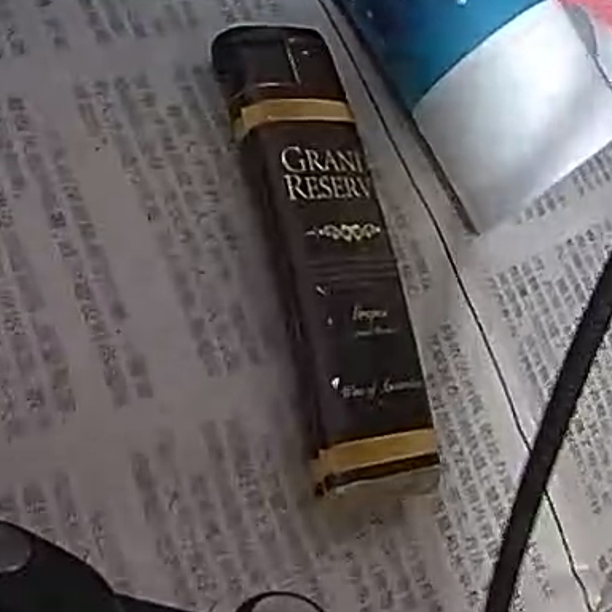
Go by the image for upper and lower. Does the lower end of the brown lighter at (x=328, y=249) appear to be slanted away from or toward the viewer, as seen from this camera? toward
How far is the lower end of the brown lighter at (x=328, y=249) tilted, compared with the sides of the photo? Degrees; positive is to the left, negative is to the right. -14
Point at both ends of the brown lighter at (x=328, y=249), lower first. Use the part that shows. (x=376, y=487) and (x=256, y=16)
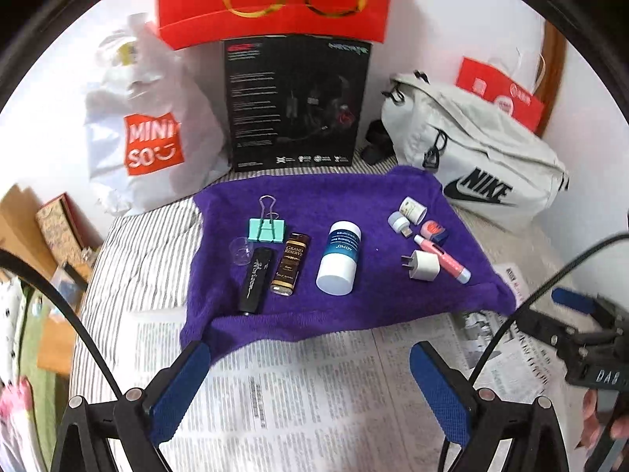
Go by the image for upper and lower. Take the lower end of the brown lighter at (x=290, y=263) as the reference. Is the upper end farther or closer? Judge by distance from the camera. farther
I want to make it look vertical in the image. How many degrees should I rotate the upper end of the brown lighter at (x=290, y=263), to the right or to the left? turn it left by 18°
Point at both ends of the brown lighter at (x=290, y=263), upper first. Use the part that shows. (x=300, y=232) and (x=280, y=294)
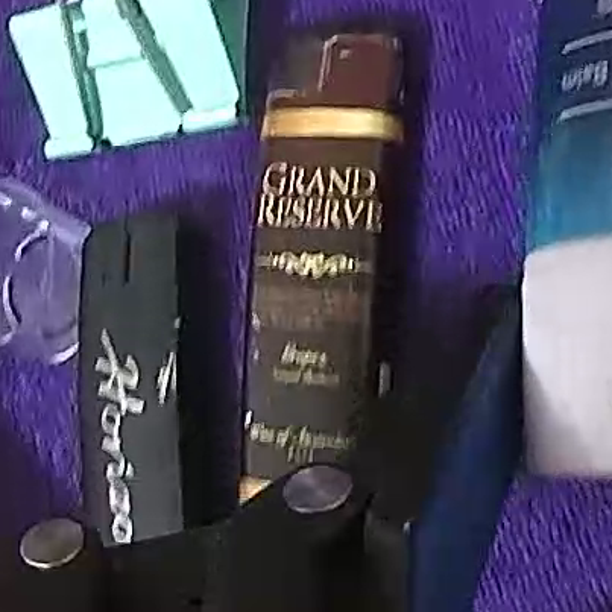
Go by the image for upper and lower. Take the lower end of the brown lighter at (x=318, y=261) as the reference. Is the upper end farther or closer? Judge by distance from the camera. farther
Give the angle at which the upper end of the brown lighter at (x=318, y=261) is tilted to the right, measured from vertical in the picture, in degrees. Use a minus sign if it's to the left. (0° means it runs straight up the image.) 4
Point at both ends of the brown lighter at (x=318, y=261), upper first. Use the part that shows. (x=346, y=18) and (x=309, y=504)
